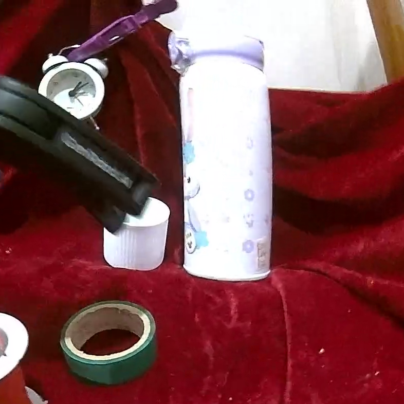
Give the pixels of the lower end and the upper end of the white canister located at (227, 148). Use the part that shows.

(228, 280) and (214, 20)

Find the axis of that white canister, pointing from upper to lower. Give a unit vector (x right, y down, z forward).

(0.01, 1.00, 0.05)

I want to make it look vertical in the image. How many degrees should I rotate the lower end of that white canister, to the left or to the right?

turn it left by 3 deg

